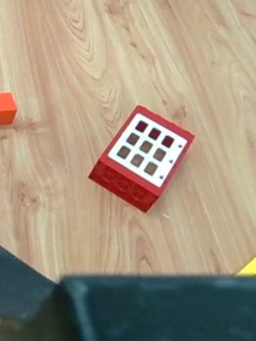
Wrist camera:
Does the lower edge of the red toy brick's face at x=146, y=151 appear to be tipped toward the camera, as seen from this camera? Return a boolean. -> true
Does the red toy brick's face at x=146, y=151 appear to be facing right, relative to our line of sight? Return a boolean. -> true
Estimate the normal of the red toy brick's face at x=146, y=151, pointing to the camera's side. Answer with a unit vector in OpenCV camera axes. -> x=0.37, y=-0.56, z=-0.74
